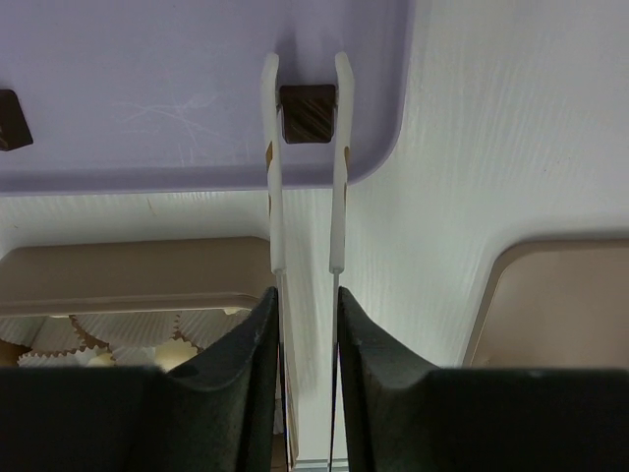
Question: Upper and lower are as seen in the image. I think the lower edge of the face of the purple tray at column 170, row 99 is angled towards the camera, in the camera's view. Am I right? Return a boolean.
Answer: false

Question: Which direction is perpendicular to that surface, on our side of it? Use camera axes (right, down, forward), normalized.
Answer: x=0.02, y=0.55, z=-0.83

